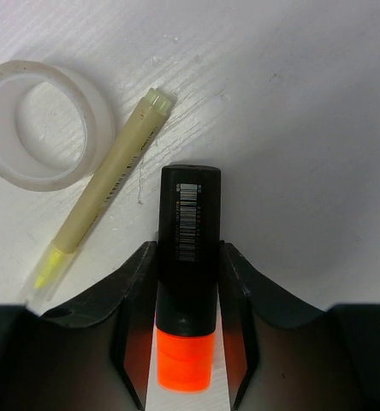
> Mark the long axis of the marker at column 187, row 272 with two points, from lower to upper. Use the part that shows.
column 183, row 392 and column 191, row 166
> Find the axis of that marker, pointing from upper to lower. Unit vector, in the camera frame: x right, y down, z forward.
[-0.04, 0.97, 0.22]
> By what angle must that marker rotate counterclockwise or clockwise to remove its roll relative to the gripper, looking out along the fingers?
Turn it 3° CCW
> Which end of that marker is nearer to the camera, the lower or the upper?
Upper
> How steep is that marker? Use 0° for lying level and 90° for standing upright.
4°
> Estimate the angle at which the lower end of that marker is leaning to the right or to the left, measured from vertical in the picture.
2° left
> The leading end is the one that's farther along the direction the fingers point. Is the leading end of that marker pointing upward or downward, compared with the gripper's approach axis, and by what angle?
54° up
